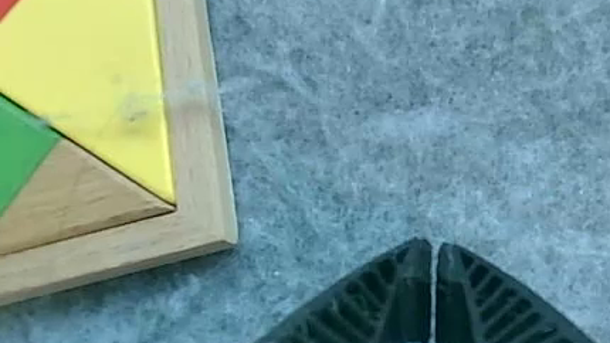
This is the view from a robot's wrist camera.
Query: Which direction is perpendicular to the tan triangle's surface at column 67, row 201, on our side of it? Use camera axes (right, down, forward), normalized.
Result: (-0.30, -0.23, -0.93)
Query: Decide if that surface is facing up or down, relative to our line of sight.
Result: Up.
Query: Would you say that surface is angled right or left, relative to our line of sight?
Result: Left.
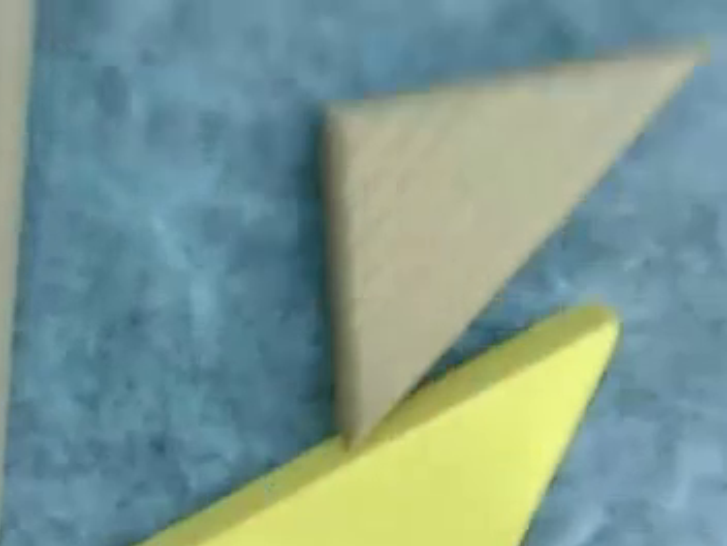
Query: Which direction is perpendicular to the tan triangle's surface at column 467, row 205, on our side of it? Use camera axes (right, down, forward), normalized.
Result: (0.22, 0.24, -0.94)
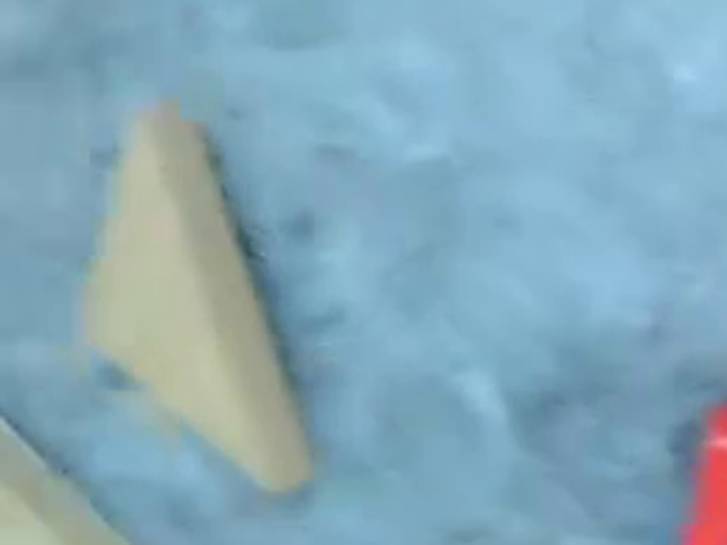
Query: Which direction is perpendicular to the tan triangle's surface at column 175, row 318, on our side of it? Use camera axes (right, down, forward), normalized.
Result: (-0.62, 0.28, -0.73)
